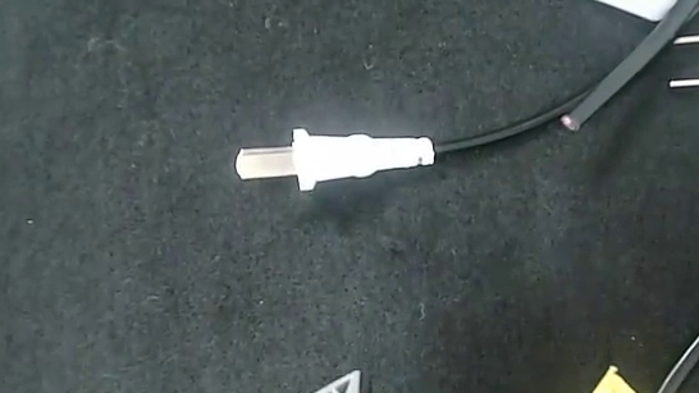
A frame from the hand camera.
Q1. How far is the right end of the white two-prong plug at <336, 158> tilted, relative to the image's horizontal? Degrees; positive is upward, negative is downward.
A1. 4

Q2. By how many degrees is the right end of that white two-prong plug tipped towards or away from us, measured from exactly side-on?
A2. 1° away

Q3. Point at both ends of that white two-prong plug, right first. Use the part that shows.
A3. <435, 150> and <234, 165>

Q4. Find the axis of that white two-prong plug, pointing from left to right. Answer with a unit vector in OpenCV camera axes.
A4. [1.00, -0.09, 0.03]

